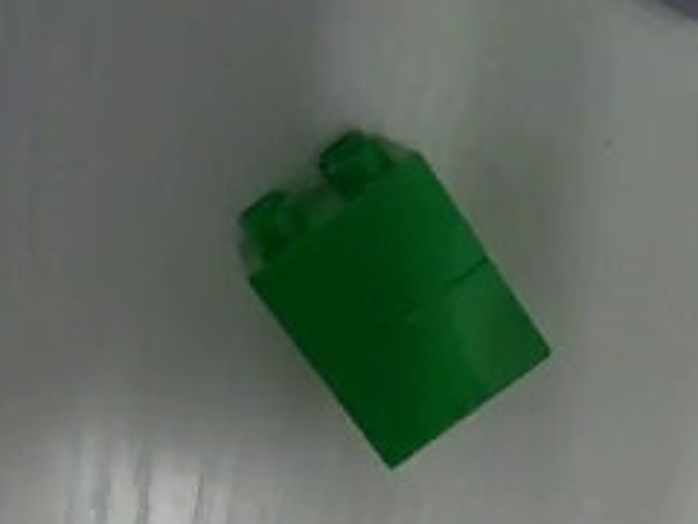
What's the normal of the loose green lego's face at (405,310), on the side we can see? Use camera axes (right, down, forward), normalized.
(0.14, 0.13, -0.98)
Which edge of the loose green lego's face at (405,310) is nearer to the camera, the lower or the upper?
Upper.
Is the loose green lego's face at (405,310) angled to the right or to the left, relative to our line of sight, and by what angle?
Right by 11 degrees.
